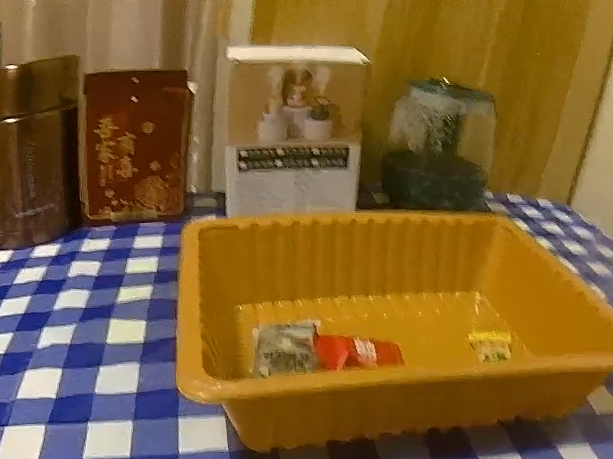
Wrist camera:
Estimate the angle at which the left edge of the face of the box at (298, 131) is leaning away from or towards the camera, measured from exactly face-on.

7° towards.

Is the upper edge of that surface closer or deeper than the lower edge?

Closer.

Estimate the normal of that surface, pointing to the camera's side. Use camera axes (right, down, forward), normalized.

[0.15, 0.38, -0.91]

